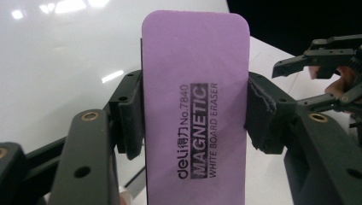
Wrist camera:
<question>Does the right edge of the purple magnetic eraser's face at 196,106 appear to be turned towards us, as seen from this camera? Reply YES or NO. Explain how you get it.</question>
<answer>Normal (right, down, forward): x=0.12, y=0.09, z=-0.99
Result: NO</answer>
